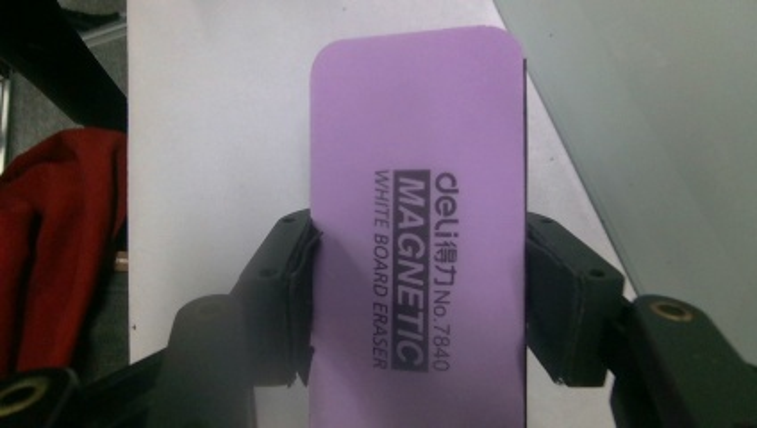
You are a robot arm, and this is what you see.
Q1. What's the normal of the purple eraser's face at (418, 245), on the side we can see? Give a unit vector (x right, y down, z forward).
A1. [-0.23, -0.03, -0.97]

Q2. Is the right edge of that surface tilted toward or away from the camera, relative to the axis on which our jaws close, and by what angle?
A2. toward by 14°

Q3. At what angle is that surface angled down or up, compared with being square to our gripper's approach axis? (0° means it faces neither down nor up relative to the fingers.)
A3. up by 19°

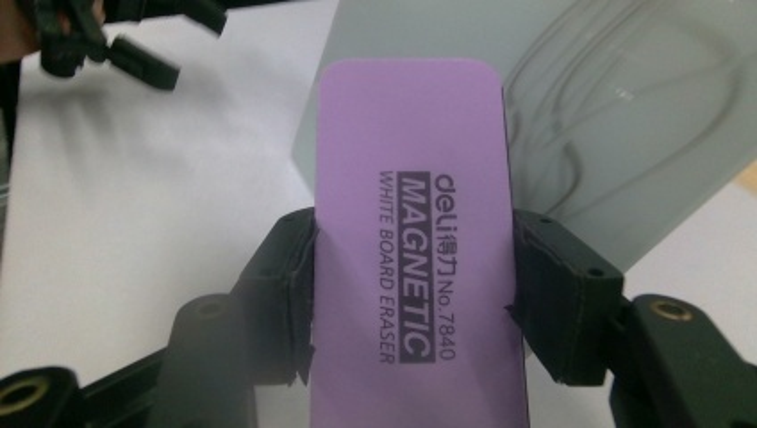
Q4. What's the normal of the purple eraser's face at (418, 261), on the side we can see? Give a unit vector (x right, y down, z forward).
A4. [-0.05, -0.15, -0.99]

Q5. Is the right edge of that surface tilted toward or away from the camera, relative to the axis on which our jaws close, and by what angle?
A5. toward by 4°

